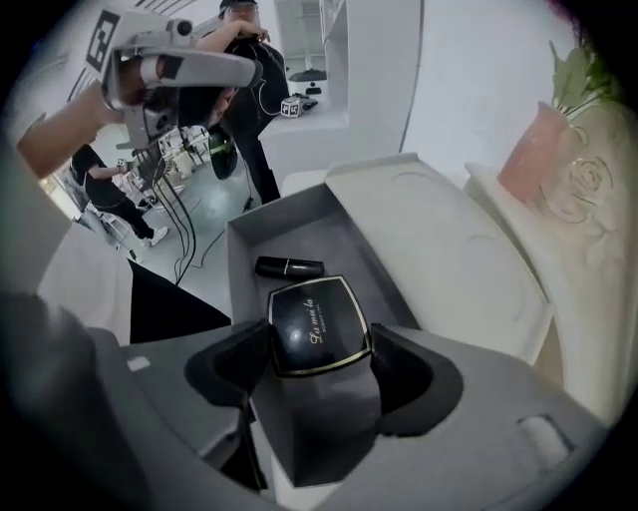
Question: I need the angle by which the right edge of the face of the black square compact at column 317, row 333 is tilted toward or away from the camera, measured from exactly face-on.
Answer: toward by 2°

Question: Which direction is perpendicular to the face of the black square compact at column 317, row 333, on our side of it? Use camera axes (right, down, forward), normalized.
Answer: (-0.03, -0.50, -0.86)

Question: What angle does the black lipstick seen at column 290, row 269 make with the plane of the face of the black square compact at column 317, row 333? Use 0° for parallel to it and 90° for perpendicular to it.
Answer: 2°

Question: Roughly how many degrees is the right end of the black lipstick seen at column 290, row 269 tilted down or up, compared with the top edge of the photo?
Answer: down by 5°

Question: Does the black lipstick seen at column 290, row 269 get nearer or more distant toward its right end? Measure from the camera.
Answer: nearer

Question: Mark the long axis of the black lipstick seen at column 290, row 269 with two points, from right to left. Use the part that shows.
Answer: column 324, row 272 and column 255, row 266

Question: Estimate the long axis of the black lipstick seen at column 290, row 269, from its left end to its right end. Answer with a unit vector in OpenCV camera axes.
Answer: (0.99, 0.06, -0.12)

